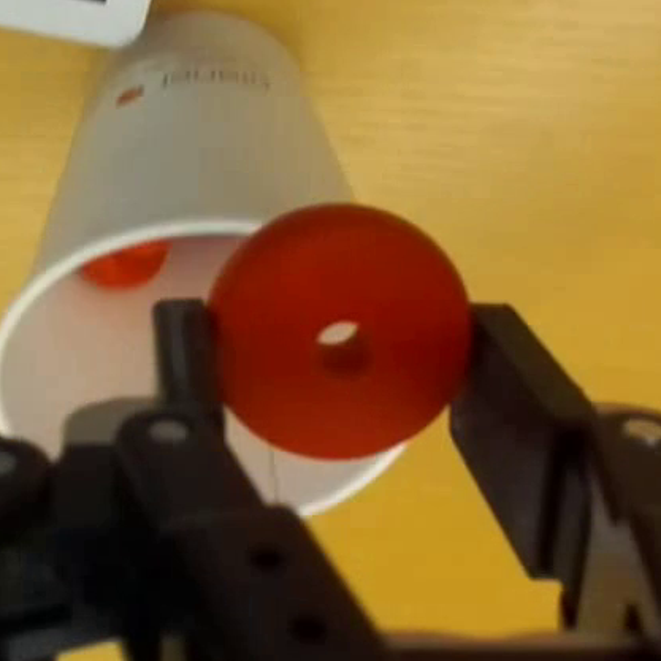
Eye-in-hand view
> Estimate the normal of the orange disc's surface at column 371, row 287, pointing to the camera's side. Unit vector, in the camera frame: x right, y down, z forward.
[0.16, 0.31, -0.94]
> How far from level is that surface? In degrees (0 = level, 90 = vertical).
25°
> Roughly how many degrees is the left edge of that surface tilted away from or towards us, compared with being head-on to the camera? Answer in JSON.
{"direction": "towards", "degrees": 12}
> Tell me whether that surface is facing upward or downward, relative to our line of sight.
down
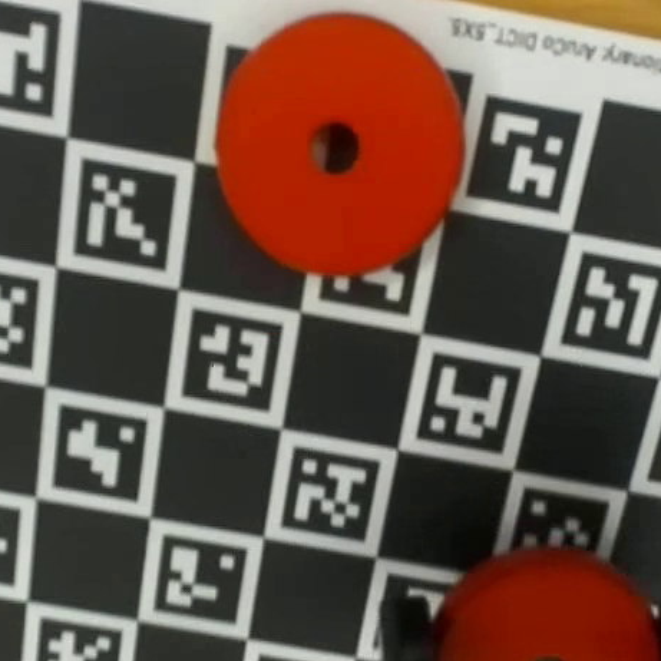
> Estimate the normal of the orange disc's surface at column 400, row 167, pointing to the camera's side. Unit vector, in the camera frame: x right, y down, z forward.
[-0.07, 0.19, -0.98]
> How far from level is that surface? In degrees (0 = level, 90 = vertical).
2°
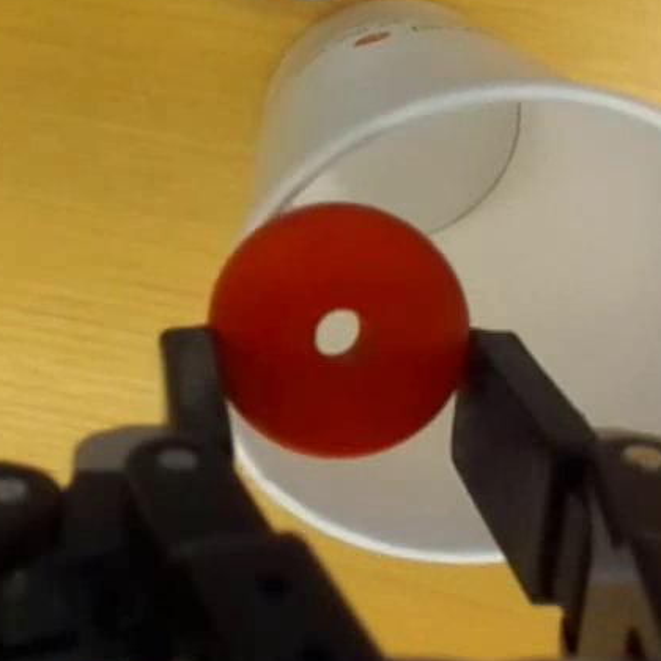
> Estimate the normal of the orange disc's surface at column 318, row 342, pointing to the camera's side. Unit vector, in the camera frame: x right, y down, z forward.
[0.13, 0.08, -0.99]
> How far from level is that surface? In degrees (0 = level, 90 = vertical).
25°
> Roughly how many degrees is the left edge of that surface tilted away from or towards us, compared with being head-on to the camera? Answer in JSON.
{"direction": "towards", "degrees": 7}
